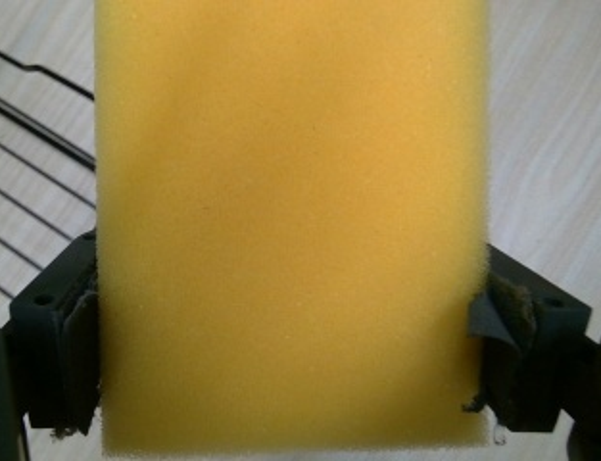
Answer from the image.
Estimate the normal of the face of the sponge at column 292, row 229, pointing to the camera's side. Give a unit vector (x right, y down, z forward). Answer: [0.16, 0.06, -0.99]
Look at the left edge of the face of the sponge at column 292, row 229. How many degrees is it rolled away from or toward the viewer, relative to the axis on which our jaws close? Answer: 1° toward the viewer.
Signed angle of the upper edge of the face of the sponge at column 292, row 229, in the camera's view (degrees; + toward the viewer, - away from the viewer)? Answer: 3
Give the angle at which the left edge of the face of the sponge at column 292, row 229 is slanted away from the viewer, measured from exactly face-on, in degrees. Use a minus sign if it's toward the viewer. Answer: -8
